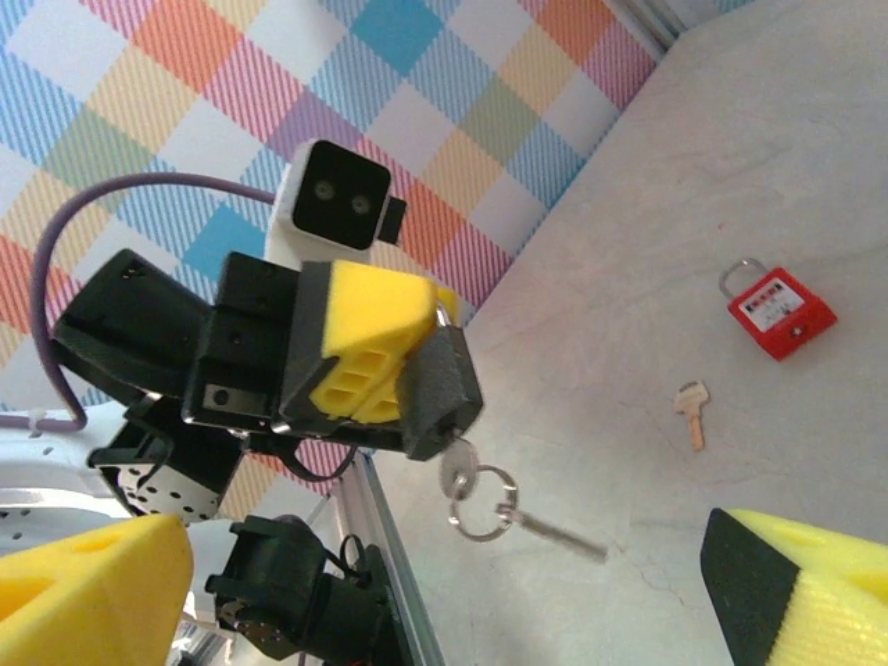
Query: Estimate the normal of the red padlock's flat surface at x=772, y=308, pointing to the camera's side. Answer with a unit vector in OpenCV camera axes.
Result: [-0.76, -0.55, -0.34]
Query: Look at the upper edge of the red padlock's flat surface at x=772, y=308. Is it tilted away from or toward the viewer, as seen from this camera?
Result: Away from the viewer
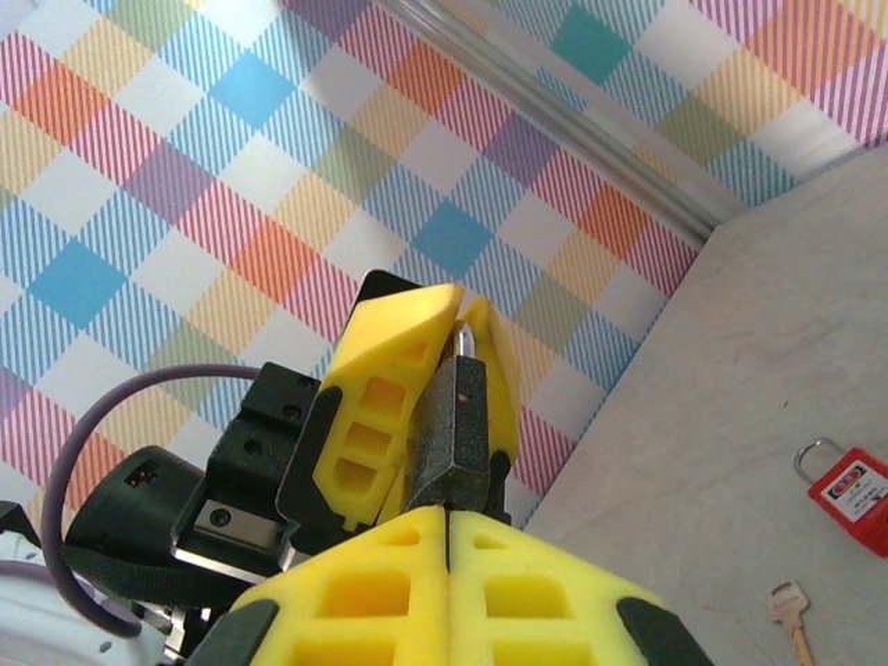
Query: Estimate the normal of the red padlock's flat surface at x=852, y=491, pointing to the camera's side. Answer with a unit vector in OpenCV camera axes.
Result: [-0.81, -0.58, -0.05]
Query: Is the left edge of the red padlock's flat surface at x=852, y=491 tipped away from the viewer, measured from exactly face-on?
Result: Yep
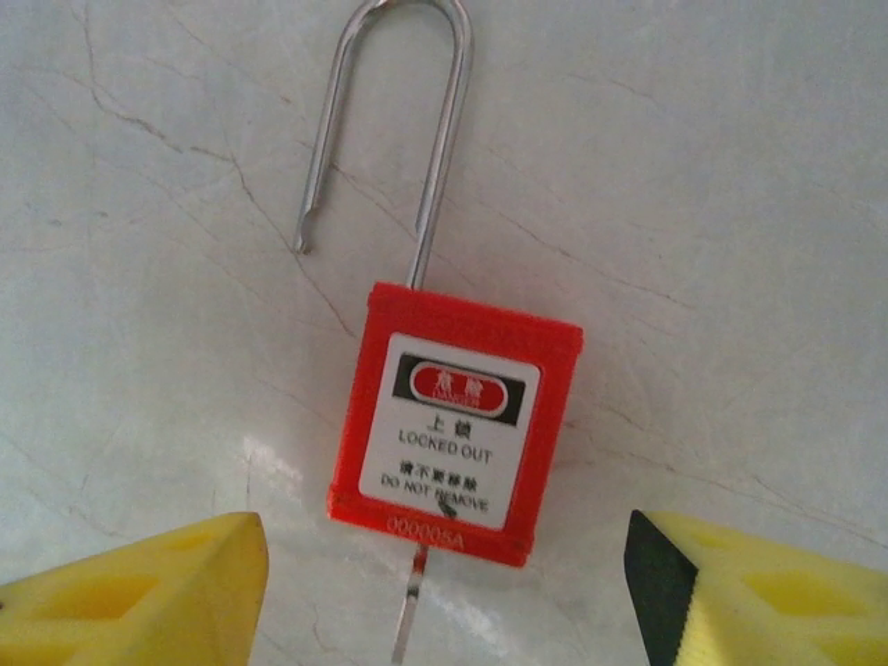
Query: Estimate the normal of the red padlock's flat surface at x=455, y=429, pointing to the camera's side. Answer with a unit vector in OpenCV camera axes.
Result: [-0.09, 0.06, -0.99]
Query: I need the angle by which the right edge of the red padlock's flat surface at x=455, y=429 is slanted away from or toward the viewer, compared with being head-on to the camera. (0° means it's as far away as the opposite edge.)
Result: Toward the viewer by 4 deg
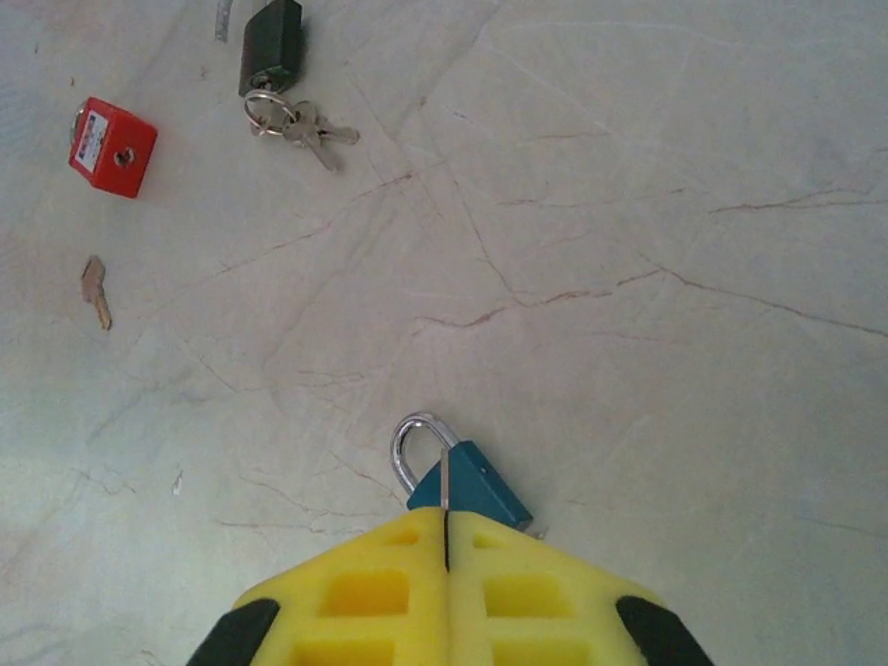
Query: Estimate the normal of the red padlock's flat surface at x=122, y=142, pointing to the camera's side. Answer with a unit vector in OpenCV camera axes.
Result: [0.68, 0.42, -0.60]
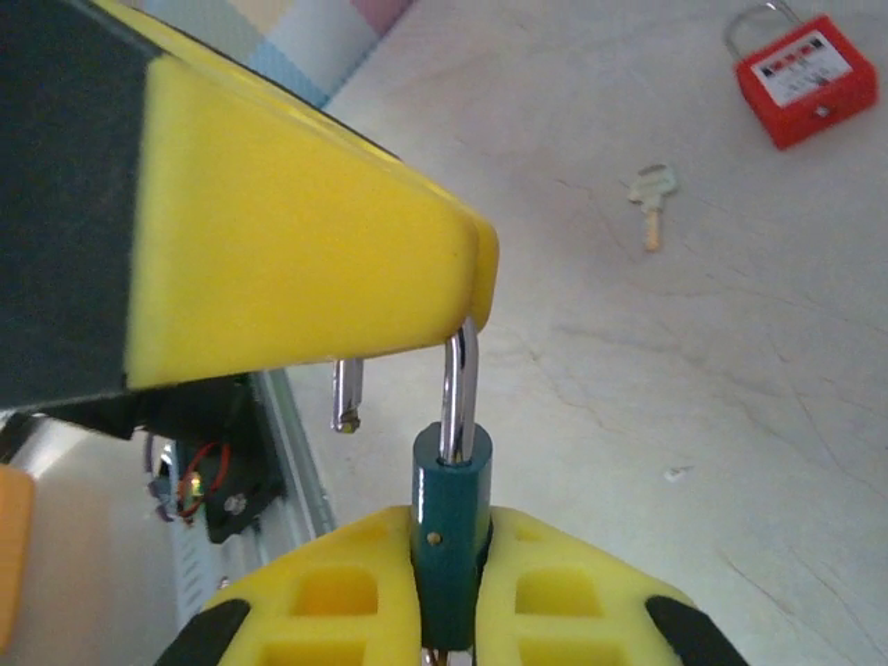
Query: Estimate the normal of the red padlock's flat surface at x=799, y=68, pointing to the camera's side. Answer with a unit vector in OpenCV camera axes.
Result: [-0.59, -0.41, -0.70]
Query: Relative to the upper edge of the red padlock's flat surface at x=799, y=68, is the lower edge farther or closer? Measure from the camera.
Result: Closer
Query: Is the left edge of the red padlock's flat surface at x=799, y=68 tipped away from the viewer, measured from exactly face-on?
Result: Yep
